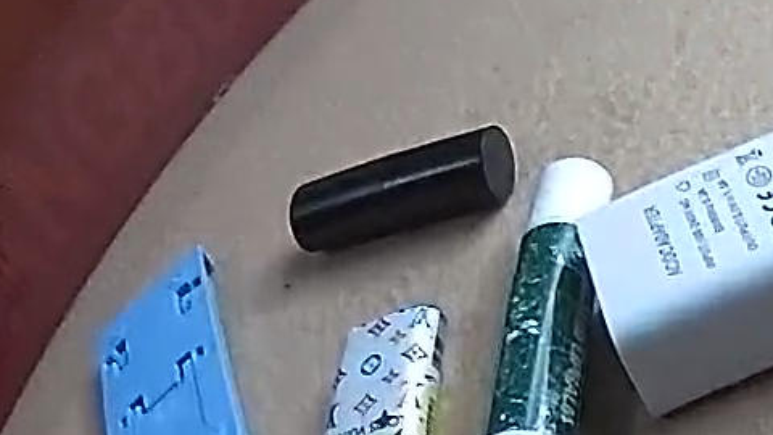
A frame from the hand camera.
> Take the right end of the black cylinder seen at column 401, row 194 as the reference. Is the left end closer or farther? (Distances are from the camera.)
Farther
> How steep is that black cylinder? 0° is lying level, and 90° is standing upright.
1°
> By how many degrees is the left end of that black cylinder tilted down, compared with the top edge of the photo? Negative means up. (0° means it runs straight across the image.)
17
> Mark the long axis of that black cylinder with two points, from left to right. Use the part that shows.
column 289, row 231 and column 515, row 162
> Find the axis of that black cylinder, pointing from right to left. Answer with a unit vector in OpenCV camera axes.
x=-0.82, y=0.20, z=0.53
